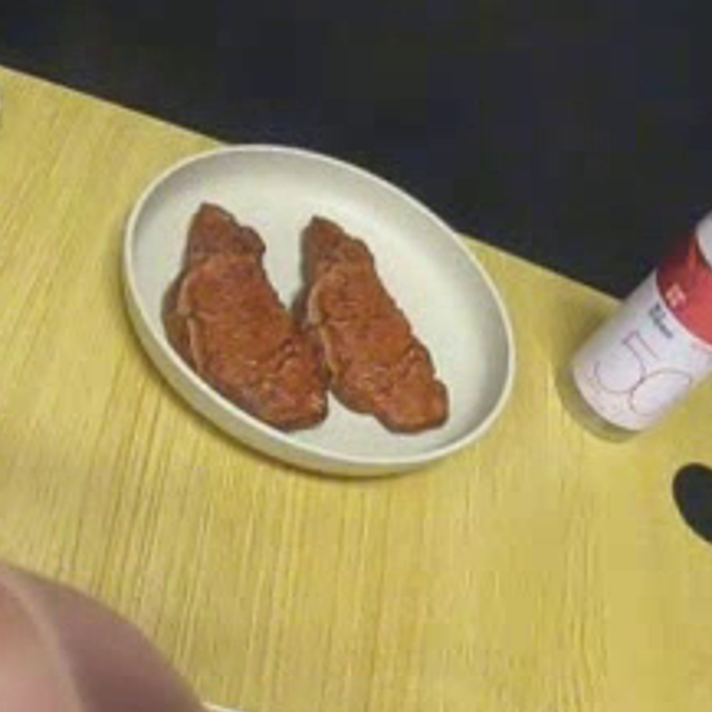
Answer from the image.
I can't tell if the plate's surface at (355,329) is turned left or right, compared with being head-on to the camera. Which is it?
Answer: Right
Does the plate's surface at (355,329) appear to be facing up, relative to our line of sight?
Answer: Yes
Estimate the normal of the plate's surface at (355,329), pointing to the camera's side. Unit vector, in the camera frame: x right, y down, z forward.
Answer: x=0.39, y=-0.61, z=-0.69
